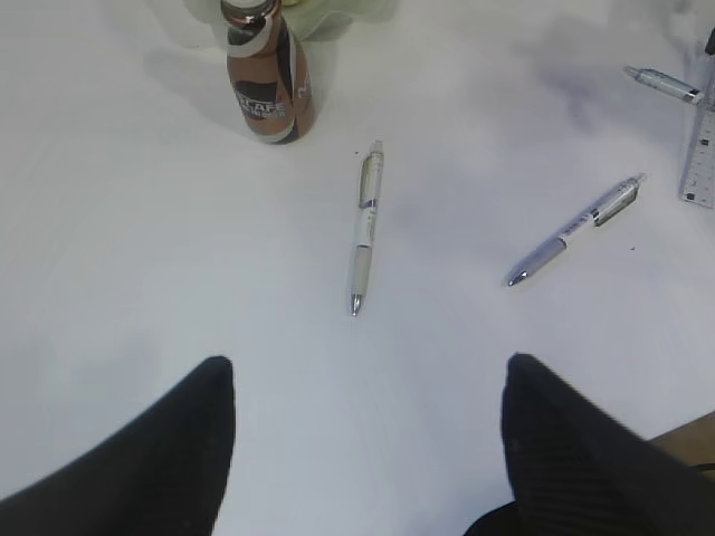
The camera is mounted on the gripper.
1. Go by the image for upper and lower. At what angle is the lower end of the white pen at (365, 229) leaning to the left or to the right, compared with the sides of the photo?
7° to the left.
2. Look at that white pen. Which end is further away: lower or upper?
The upper end.
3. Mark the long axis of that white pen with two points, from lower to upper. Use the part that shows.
(355, 315) and (375, 140)
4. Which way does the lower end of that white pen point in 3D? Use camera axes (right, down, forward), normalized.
x=-0.11, y=0.95, z=-0.28
